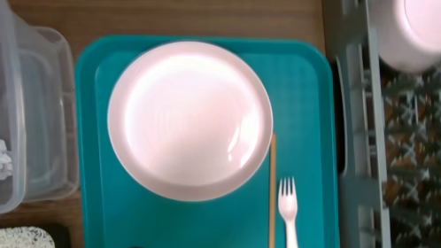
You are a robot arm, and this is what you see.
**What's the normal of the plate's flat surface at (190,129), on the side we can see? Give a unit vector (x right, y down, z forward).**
[-0.02, -0.10, -0.99]

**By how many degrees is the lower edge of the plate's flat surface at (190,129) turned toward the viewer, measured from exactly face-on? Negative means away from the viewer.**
5

